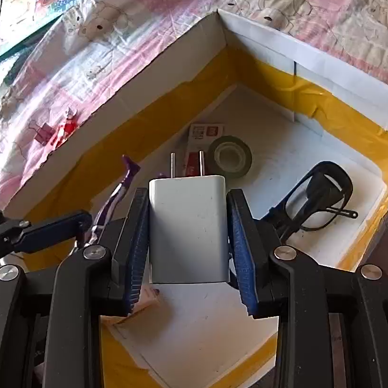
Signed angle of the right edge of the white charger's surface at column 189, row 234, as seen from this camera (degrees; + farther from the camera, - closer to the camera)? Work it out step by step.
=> Normal (right, down, forward): x=-0.12, y=-0.14, z=-0.98
Result: -7
